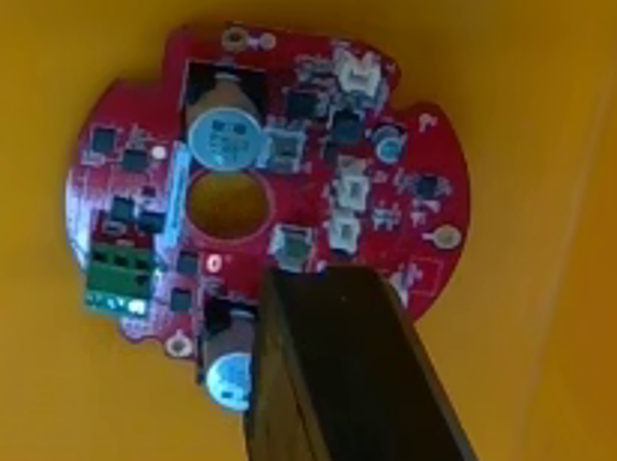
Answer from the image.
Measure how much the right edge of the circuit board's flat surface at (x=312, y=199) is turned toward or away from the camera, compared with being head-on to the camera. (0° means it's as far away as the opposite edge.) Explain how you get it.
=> Normal (right, down, forward): (0.23, 0.56, -0.79)
Result: away by 16 degrees
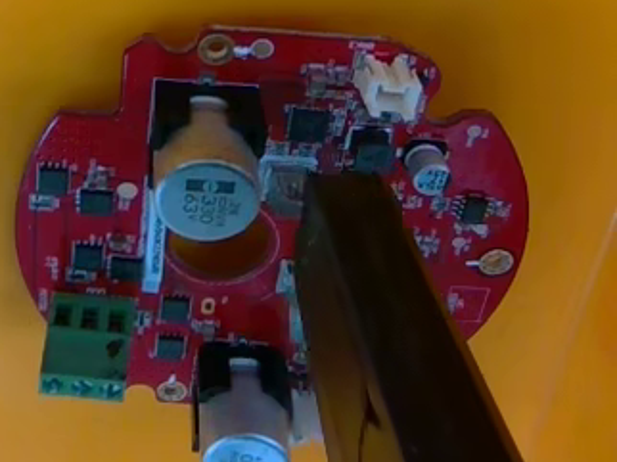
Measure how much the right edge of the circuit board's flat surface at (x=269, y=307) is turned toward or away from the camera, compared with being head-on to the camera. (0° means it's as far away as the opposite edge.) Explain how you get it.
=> Normal (right, down, forward): (0.15, 0.73, -0.67)
Result: away by 10 degrees
